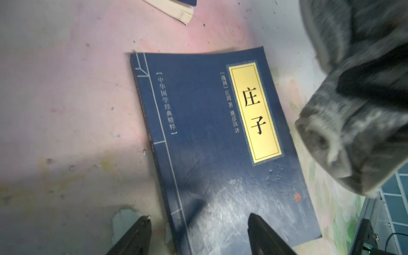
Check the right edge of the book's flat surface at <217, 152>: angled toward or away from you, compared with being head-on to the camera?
away from me
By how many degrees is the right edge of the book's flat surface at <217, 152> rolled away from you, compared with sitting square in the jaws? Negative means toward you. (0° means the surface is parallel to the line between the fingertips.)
20
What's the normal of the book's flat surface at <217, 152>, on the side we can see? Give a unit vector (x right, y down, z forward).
[0.37, -0.23, -0.90]
